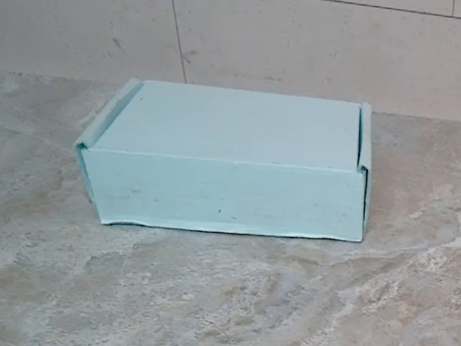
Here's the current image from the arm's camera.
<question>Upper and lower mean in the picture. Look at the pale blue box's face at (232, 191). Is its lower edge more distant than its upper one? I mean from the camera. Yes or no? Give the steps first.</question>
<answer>Normal (right, down, forward): (-0.22, 0.36, -0.91)
Result: Yes.</answer>
